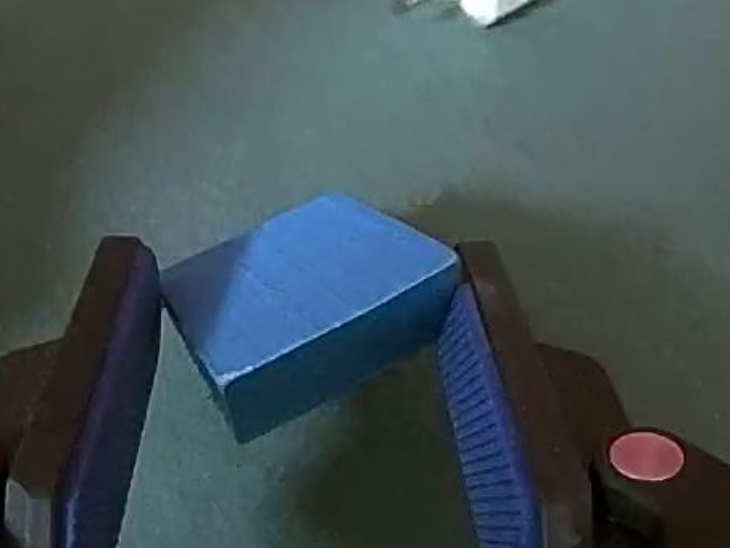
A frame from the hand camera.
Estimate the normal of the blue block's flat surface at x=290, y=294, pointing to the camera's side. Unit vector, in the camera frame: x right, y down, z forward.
[-0.20, -0.72, -0.67]
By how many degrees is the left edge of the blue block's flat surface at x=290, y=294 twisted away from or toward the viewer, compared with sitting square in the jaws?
Away by 14 degrees.
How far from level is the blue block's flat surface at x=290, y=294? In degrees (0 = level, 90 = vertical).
19 degrees.
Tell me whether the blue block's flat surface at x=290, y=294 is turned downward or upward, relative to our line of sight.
Up.
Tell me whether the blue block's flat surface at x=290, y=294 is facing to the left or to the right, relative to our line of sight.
Left.
